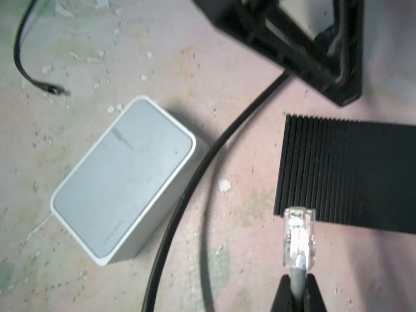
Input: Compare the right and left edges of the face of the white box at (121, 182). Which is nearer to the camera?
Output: the right edge
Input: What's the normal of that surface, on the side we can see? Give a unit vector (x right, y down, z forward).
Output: x=-0.45, y=-0.25, z=-0.86
